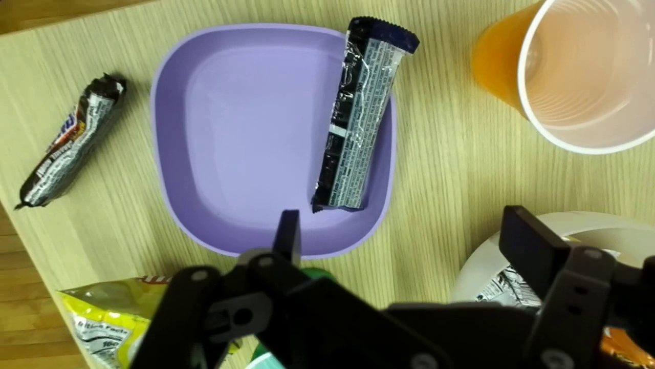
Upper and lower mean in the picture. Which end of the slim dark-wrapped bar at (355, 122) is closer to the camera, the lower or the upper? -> upper
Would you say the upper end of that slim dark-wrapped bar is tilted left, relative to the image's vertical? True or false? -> false
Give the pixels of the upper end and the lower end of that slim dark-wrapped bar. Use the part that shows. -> (378, 19) and (334, 217)
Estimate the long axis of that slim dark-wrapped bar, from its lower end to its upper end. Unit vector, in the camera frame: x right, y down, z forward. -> [0.17, -0.84, -0.52]
